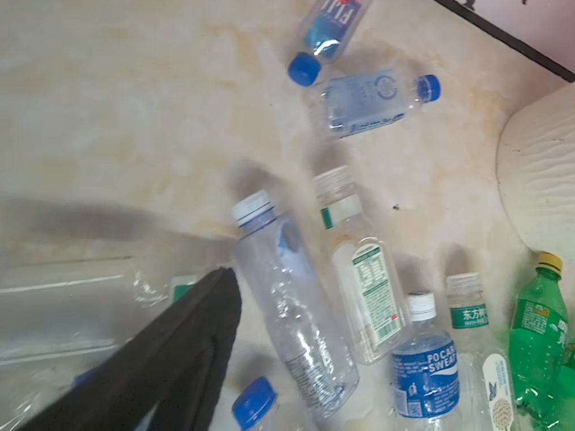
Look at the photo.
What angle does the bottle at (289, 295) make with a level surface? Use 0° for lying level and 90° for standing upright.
4°.
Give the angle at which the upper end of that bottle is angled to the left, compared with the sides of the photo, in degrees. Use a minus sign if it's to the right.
26
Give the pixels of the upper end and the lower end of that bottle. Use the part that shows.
(243, 199) and (342, 404)
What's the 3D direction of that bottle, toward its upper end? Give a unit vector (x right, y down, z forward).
(-0.49, -0.87, 0.00)
